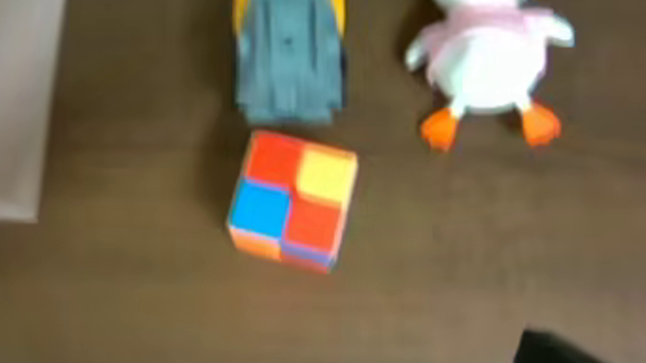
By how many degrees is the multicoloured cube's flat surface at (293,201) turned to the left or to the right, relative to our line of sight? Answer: 0 degrees.
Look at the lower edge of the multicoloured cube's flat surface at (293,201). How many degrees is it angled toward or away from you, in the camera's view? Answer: 12 degrees toward.
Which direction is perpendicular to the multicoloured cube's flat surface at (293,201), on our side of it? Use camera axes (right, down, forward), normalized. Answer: (0.05, -0.24, -0.97)
